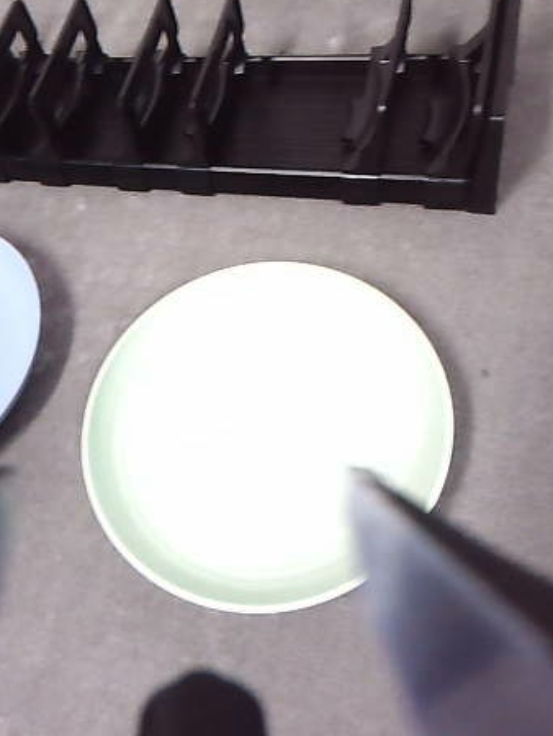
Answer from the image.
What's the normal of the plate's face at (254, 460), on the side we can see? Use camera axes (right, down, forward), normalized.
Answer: x=-0.16, y=-0.44, z=-0.88
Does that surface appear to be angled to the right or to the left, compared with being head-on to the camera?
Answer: to the left
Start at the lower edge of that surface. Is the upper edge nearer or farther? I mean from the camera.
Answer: farther
